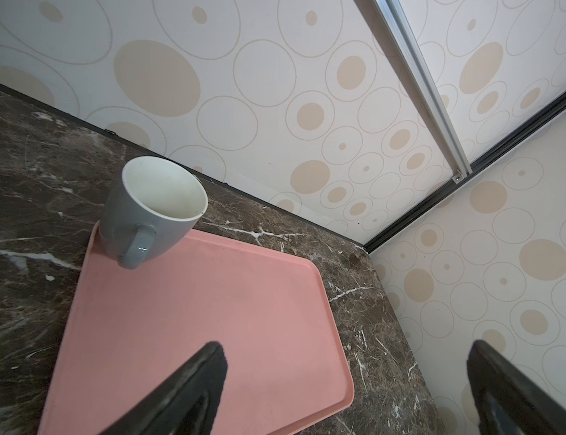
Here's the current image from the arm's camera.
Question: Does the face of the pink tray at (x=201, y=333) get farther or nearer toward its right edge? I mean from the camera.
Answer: Farther

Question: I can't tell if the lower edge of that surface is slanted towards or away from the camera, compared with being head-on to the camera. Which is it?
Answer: Towards the camera

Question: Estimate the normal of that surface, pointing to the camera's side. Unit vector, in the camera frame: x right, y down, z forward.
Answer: (0.64, -0.58, -0.51)

